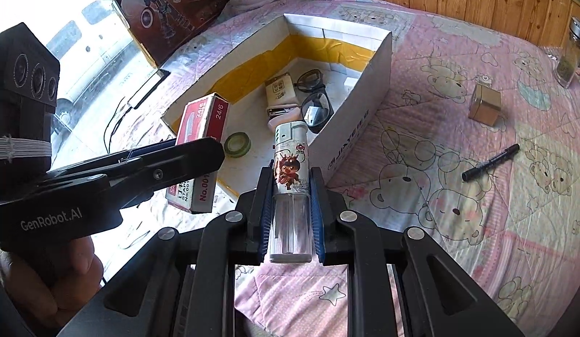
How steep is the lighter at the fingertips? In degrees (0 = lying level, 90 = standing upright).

1 deg

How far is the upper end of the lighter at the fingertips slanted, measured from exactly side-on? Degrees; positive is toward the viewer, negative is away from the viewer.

-22

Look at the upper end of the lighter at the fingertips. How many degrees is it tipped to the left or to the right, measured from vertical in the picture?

Left by 2 deg

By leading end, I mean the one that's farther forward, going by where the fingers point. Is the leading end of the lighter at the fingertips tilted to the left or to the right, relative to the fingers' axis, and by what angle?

Left by 2 deg

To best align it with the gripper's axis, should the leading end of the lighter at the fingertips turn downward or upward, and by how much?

Turn it down by 36 deg

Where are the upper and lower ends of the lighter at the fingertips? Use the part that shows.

(x=289, y=121) and (x=293, y=262)

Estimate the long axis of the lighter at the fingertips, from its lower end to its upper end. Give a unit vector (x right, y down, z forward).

(-0.02, -0.90, 0.44)

